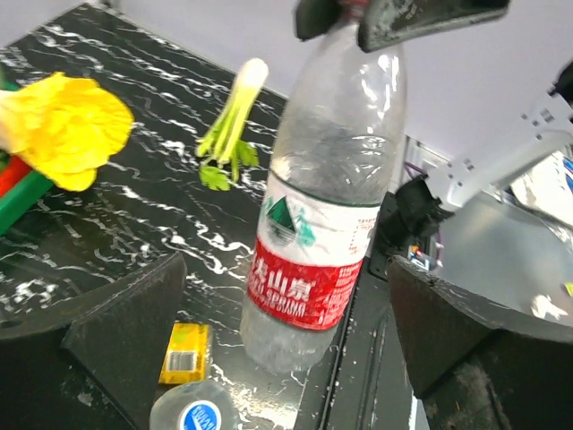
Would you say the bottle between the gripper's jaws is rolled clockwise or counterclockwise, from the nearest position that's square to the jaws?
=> CW
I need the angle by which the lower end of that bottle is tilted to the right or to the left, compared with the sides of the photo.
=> 14 degrees left
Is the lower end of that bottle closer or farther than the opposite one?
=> farther
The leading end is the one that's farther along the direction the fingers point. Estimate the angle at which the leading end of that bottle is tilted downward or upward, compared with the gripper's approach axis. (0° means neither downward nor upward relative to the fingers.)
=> 59 degrees up
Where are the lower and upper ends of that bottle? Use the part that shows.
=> (279, 373) and (373, 2)
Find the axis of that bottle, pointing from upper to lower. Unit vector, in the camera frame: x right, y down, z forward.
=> x=-0.21, y=0.93, z=0.30
